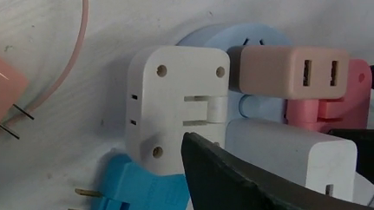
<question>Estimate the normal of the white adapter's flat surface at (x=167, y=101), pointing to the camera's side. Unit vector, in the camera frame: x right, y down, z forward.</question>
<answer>x=0.59, y=0.13, z=-0.80</answer>
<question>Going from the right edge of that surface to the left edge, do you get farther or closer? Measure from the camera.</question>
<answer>Closer</answer>
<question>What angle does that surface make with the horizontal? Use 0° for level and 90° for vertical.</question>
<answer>3 deg</answer>
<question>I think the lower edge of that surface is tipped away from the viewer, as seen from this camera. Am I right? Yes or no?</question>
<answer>Yes</answer>
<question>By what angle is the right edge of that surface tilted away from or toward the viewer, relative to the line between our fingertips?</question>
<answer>Away by 21 deg</answer>
